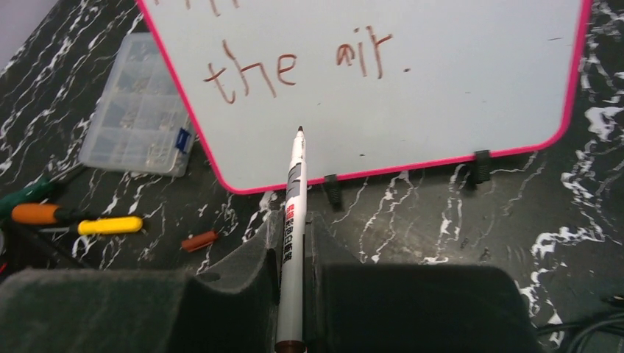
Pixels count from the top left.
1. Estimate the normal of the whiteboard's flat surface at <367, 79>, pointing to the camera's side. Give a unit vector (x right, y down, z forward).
(-0.07, 0.58, -0.81)
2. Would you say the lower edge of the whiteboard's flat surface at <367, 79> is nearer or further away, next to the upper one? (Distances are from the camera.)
Further away.
